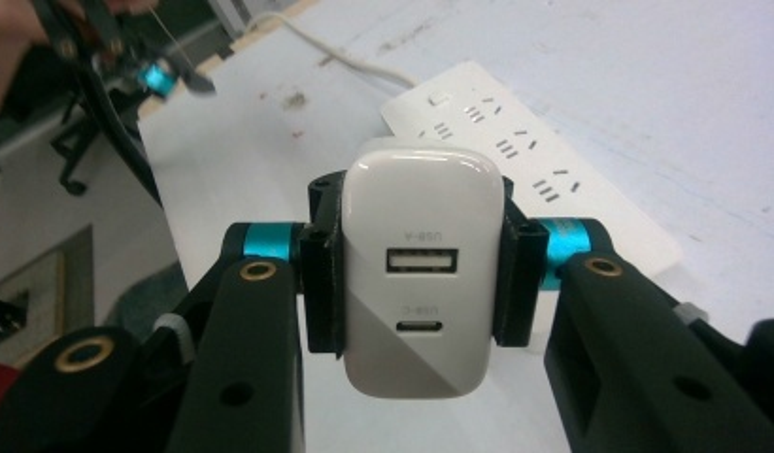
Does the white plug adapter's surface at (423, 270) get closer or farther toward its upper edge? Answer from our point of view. closer
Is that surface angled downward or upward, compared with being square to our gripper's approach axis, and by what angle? 4 degrees up
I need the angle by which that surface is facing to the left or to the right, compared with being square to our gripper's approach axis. 3 degrees left
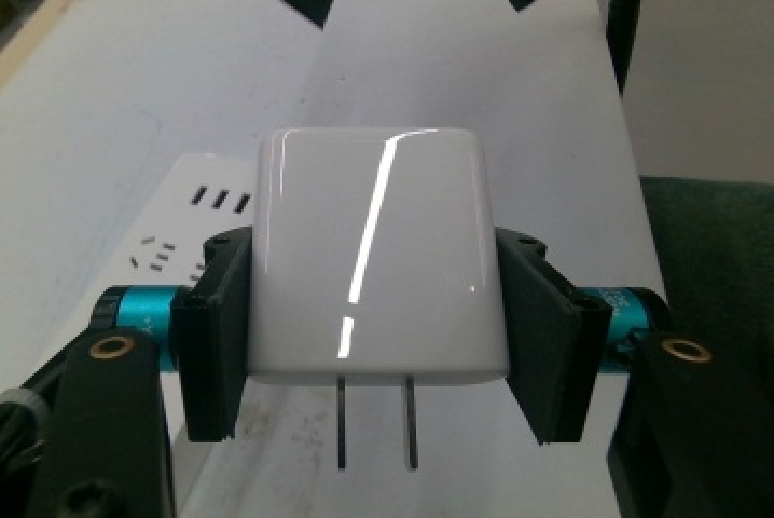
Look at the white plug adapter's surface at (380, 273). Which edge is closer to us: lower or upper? lower
